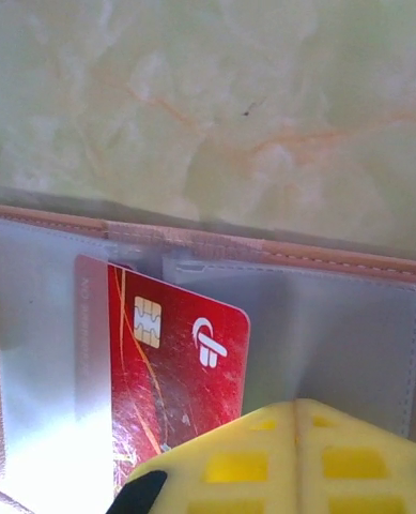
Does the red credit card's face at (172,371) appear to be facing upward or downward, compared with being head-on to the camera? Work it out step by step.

Normal (right, down, forward): [-0.55, 0.16, -0.82]
Result: Down.

